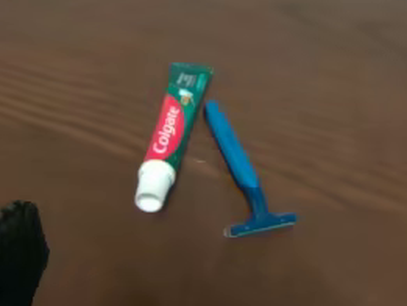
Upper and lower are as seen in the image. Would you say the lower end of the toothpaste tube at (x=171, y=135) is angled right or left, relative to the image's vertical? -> Left.
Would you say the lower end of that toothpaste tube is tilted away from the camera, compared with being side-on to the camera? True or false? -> False.
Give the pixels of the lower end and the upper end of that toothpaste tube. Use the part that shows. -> (x=146, y=211) and (x=195, y=63)
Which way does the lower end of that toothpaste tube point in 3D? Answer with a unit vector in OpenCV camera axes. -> x=-0.15, y=0.66, z=-0.73
